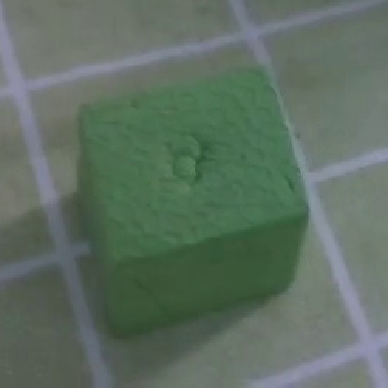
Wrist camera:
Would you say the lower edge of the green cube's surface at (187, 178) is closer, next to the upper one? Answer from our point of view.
yes
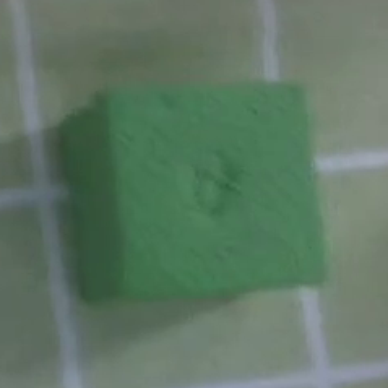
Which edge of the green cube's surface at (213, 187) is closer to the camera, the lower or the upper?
lower
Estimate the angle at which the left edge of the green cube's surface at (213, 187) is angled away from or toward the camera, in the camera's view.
toward by 19°
